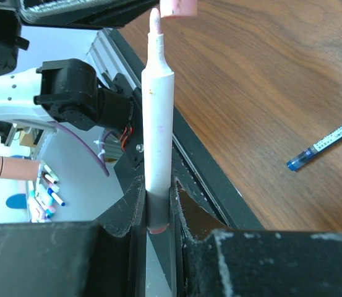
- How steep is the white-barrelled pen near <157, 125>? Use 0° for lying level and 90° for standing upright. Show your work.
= Ends: upper <157, 8>; lower <158, 232>
Axis, lower to upper (right, down, forward): (0.02, -0.87, -0.49)
Up: (-0.69, -0.18, -0.70)
Result: 29°.
